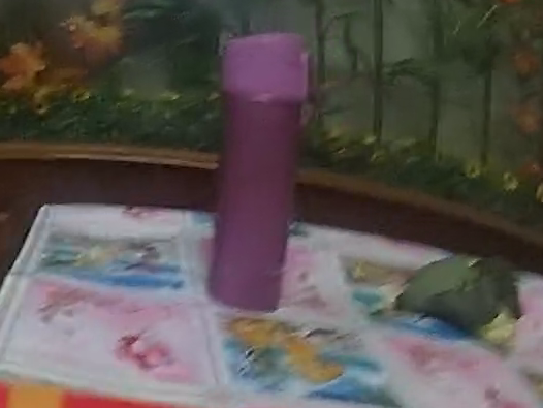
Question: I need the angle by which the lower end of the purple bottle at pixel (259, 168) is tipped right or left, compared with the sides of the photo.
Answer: left by 5 degrees

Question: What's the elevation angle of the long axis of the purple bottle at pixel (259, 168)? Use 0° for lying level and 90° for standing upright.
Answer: 87 degrees

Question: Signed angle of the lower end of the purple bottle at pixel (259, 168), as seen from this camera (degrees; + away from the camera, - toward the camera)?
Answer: 10

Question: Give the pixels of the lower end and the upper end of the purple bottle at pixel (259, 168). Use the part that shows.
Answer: (241, 308) and (267, 29)

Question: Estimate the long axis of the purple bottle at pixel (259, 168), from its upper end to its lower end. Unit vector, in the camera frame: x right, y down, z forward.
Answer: (-0.17, 0.96, 0.22)

